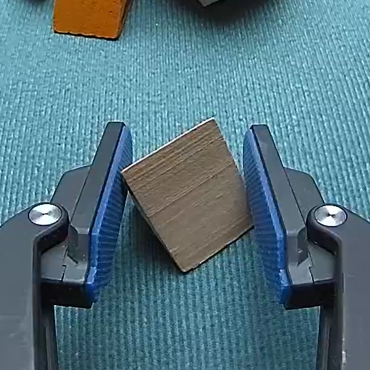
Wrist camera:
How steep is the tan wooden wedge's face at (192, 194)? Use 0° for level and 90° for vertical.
45°

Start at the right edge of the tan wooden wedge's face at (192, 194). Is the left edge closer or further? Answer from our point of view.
Closer

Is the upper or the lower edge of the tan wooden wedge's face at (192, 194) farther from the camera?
Lower

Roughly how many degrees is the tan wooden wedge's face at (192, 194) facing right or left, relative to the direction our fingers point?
21° right

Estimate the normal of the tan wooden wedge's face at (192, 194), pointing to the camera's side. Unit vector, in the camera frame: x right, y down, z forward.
x=0.36, y=0.32, z=-0.87

